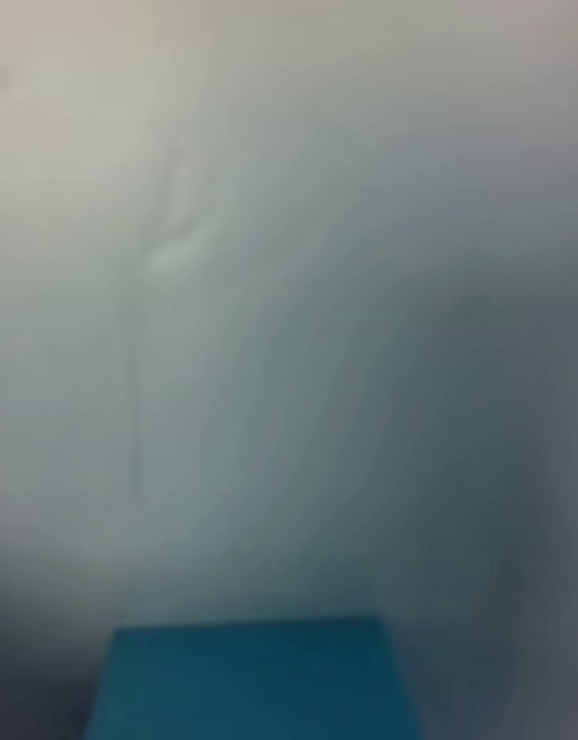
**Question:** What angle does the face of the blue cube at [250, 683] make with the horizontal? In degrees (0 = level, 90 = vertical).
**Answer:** 90°

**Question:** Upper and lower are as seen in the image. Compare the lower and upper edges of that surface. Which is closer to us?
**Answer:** lower

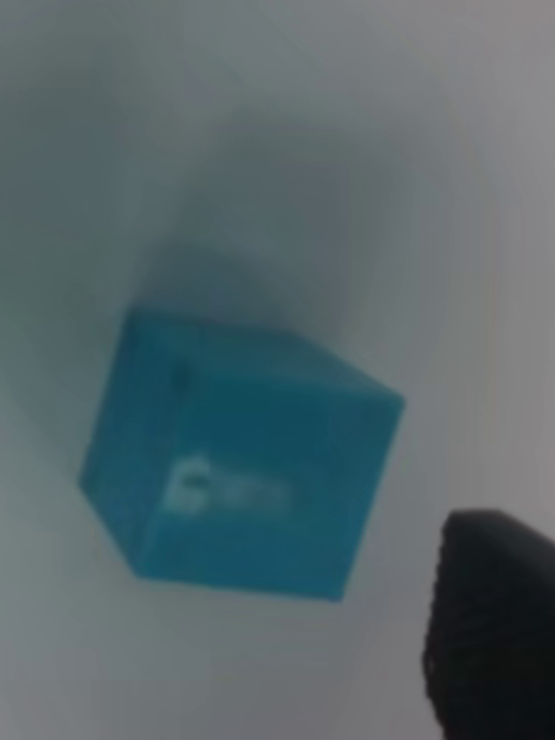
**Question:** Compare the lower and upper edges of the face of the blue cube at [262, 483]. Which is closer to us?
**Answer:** upper

